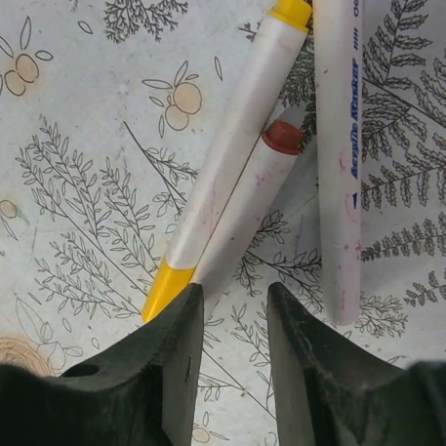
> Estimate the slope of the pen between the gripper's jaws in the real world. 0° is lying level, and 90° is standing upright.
2 deg
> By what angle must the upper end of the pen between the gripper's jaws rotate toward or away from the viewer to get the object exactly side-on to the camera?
turn it away from the viewer by 27 deg
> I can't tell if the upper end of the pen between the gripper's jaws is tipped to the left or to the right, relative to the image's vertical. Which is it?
right
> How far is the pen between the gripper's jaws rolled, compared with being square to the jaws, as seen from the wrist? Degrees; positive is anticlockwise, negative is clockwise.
-25
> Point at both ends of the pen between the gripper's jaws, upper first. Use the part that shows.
296,112 and 195,310
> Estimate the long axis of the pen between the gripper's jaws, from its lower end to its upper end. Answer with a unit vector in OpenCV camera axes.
[0.39, -0.79, -0.47]
